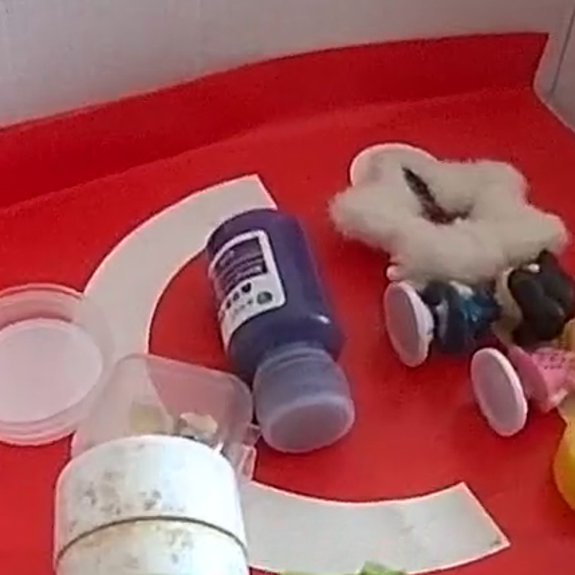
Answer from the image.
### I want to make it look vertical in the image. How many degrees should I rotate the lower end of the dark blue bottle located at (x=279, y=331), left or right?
Turn it 17° left

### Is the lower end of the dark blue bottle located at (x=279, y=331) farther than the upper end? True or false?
False

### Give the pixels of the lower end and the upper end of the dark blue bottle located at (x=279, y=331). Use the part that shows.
(x=314, y=451) and (x=243, y=211)

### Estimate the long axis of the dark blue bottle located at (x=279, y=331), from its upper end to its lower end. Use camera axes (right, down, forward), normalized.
[0.25, 0.79, -0.55]

